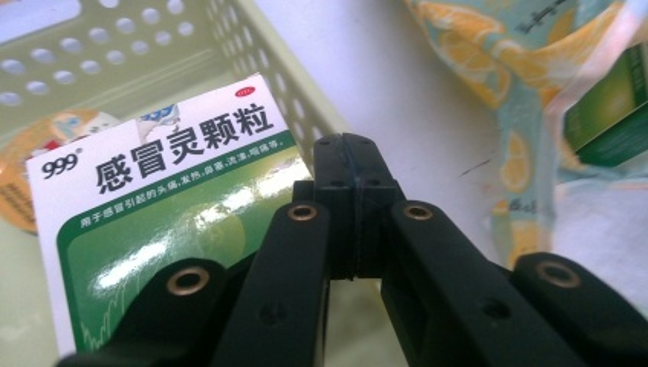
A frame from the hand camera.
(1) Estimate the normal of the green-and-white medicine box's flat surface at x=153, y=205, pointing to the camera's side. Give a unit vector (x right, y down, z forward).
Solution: (0.02, -0.36, -0.93)
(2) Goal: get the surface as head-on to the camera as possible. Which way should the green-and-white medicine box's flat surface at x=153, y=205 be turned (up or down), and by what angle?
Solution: Turn it 20 degrees down
